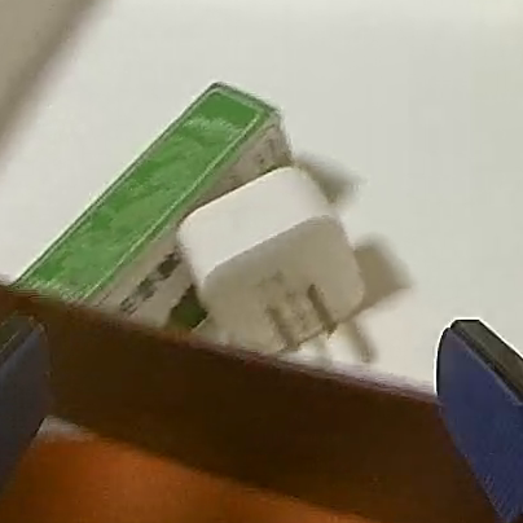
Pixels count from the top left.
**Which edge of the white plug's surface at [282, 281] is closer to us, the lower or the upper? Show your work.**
Normal (right, down, forward): [0.37, 0.58, -0.73]
Result: upper

